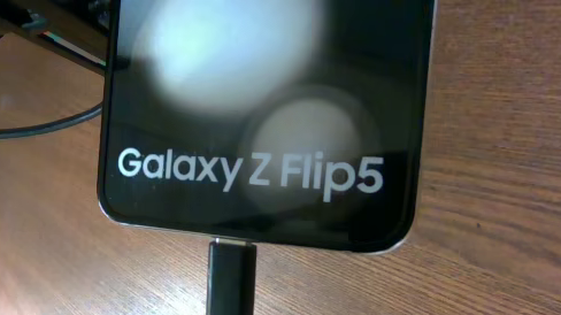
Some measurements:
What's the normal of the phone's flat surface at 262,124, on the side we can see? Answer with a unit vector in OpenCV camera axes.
[-0.20, -0.11, -0.97]
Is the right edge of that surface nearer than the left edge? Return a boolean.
true
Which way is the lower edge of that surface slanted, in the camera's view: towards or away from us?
towards us
